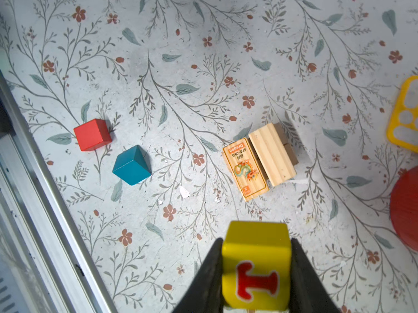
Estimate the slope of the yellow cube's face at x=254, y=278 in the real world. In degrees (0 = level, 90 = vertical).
7 degrees
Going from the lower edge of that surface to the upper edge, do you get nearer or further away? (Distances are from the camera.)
nearer
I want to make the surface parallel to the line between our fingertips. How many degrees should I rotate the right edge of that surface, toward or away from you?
turn it 3 degrees away from me
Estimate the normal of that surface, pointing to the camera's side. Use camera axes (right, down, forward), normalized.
(-0.29, 0.14, -0.95)
